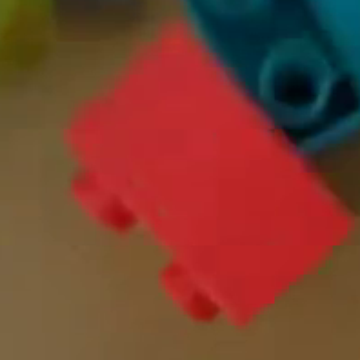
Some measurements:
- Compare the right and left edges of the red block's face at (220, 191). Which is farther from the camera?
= the left edge
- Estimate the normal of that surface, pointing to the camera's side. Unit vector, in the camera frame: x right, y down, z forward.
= [-0.23, -0.01, -0.97]
